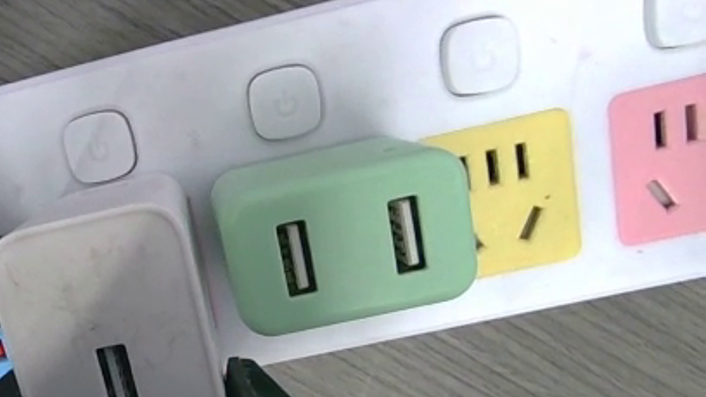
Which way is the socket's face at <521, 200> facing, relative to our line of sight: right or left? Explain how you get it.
Normal (right, down, forward): x=0.19, y=0.13, z=-0.97
Result: Right.
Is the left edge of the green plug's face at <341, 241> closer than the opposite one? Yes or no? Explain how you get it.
Normal (right, down, forward): x=0.16, y=0.14, z=-0.98
Result: Yes.
